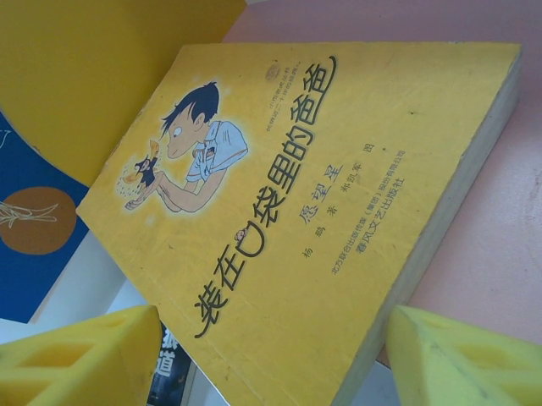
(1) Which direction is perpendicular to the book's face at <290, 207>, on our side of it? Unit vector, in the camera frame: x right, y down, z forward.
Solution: x=-0.56, y=-0.37, z=-0.74
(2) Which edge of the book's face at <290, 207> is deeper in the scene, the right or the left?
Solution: The left edge.
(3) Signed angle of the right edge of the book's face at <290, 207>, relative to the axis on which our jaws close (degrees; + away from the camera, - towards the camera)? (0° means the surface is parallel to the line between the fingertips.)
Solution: -34
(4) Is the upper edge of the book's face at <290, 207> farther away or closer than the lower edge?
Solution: Farther away.
